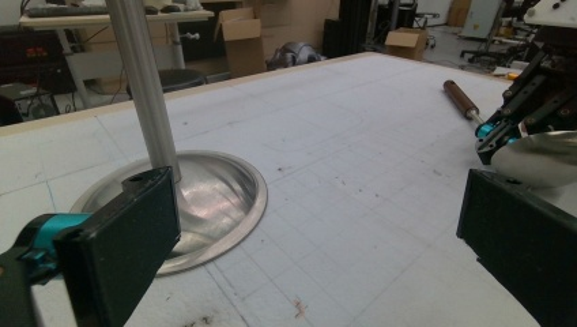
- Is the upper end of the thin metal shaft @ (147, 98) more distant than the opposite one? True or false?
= false
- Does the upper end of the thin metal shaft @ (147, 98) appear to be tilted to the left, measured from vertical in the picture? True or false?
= true
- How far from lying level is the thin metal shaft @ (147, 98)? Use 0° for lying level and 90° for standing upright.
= 89°
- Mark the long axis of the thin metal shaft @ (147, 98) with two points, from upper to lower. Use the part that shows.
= (123, 0) and (168, 183)
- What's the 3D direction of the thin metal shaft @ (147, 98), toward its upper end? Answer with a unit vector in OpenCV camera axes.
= [0.01, -0.84, -0.54]
